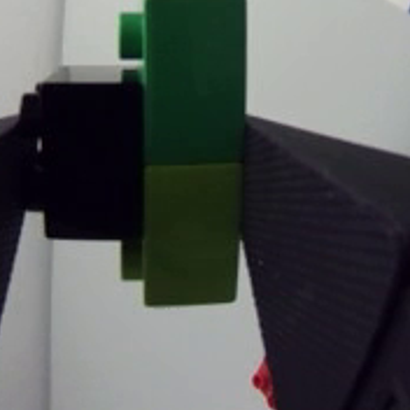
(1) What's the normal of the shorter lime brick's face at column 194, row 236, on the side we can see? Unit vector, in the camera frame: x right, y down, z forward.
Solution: (0.17, 0.37, -0.91)
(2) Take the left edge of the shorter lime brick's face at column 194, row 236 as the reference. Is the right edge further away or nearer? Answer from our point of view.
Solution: further away
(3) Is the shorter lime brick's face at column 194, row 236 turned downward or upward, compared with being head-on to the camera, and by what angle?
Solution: 25° down
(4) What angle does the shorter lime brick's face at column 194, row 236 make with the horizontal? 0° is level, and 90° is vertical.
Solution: 71°
